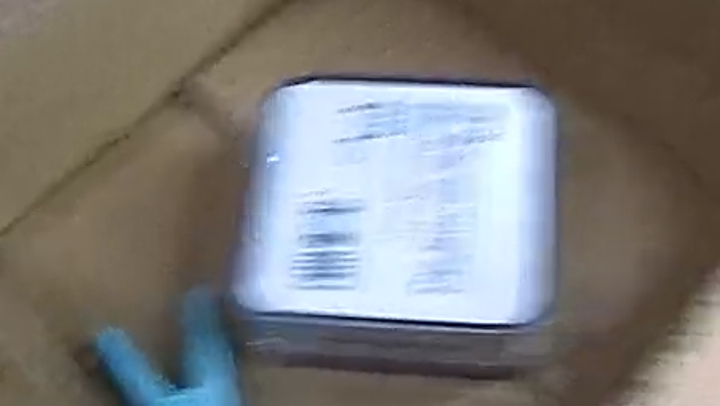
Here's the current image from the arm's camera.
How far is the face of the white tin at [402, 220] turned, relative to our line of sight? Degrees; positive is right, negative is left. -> -6
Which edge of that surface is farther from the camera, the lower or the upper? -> upper
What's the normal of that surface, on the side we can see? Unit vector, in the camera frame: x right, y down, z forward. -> (-0.13, -0.49, -0.86)
